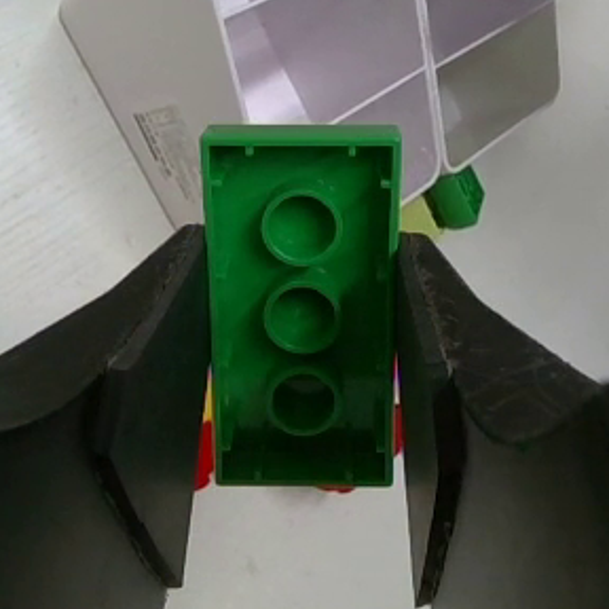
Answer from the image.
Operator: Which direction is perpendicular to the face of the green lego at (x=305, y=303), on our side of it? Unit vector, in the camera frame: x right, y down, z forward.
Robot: [-0.05, 0.39, -0.92]
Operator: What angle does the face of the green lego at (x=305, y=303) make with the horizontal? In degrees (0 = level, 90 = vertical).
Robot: 42 degrees.
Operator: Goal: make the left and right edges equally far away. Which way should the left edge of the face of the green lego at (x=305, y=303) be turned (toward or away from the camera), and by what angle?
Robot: Turn it toward the camera by 3 degrees.
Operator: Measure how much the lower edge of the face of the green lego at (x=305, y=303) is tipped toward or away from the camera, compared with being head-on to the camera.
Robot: Away from the camera by 23 degrees.
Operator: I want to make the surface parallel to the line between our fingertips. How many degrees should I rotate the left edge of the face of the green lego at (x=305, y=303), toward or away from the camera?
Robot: 0 degrees.
